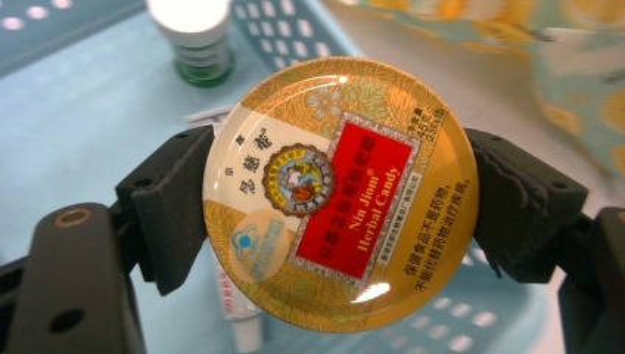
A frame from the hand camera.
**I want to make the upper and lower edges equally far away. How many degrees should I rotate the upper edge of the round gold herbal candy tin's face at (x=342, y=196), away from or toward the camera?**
turn it away from the camera by 5 deg

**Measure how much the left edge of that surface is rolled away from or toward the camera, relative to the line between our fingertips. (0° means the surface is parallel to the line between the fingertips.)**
toward by 3 deg

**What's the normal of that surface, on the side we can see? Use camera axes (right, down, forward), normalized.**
[0.05, 0.03, -1.00]

